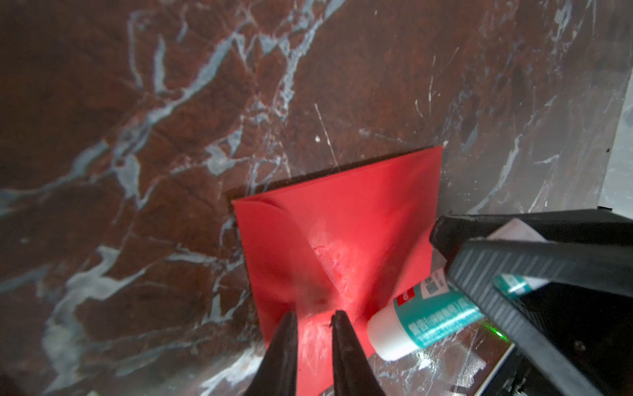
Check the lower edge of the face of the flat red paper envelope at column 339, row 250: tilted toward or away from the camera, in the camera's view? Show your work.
Normal (right, down, forward): x=0.49, y=0.24, z=-0.83
Result: Away

